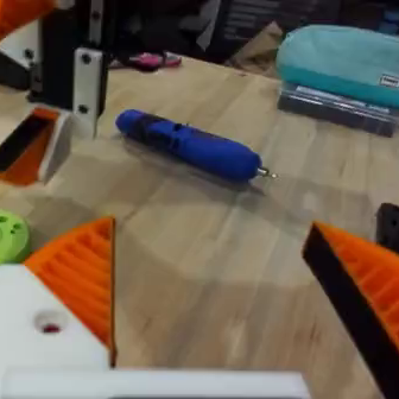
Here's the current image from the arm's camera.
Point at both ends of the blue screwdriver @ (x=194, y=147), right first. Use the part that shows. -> (x=275, y=178) and (x=117, y=117)
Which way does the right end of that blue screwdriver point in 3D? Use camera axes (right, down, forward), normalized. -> x=0.87, y=0.40, z=-0.29
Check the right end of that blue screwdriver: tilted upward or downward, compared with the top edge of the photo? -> Downward.
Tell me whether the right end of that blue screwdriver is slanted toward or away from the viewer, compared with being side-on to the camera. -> Toward the viewer.
